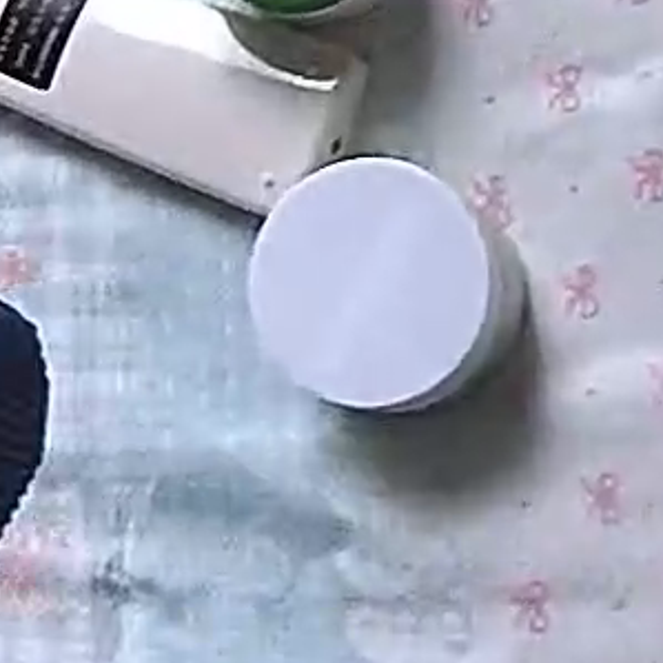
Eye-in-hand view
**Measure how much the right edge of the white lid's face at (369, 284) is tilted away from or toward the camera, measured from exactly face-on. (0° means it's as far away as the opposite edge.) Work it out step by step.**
Normal (right, down, forward): (-0.34, -0.03, -0.94)
Result: 19° toward the camera.

